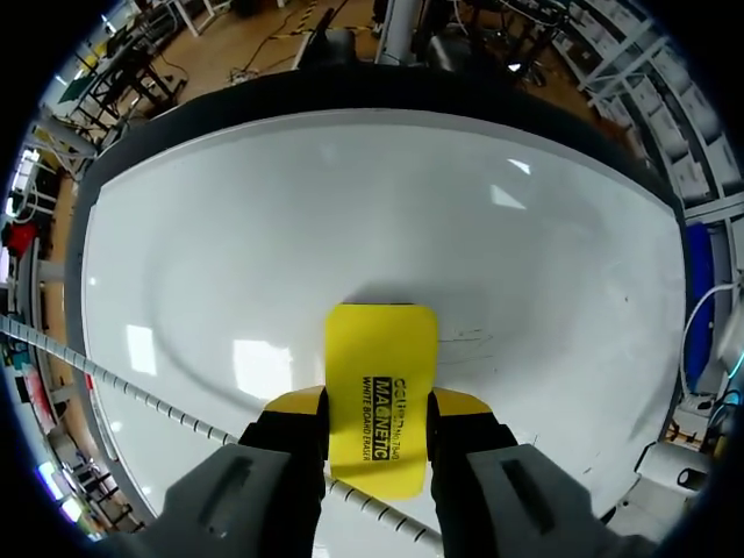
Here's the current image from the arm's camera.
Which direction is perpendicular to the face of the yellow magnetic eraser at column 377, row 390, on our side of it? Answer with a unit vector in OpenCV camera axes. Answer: (0.01, -0.21, -0.98)
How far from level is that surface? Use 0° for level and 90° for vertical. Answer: 8°
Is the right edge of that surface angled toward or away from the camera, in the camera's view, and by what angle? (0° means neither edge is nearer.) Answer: 2° away from the camera
